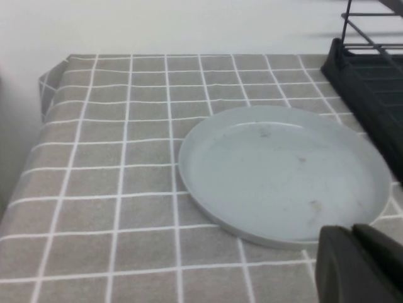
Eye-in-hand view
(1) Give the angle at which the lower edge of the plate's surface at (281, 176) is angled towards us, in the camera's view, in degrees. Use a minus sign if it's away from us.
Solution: 48
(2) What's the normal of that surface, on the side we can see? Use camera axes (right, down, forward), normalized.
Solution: x=0.03, y=-0.78, z=-0.63
